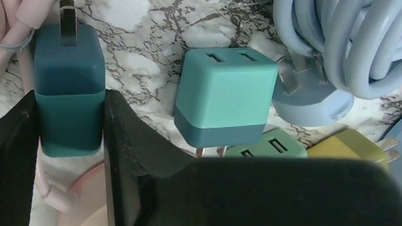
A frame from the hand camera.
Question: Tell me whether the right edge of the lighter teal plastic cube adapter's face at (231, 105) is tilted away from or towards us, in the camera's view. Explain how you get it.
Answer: Normal (right, down, forward): x=0.41, y=0.50, z=-0.76
Result: Away from us

